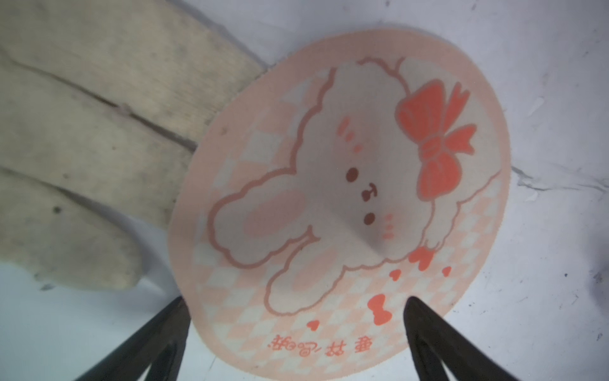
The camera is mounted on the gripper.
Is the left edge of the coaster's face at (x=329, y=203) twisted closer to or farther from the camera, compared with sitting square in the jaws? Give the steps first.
Normal (right, down, forward): (0.28, 0.35, -0.89)
Line between the fingertips: (1.00, 0.00, 0.02)
Result: closer
